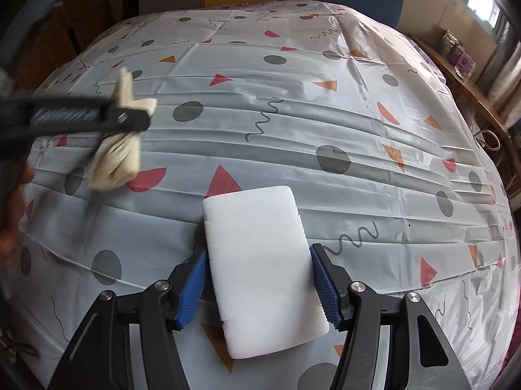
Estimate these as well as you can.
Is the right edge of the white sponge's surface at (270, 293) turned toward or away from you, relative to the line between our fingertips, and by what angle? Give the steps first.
Normal (right, down, forward): [0.09, -0.37, -0.93]
Line between the fingertips: [1.00, 0.00, 0.01]
Result: away from me by 4°
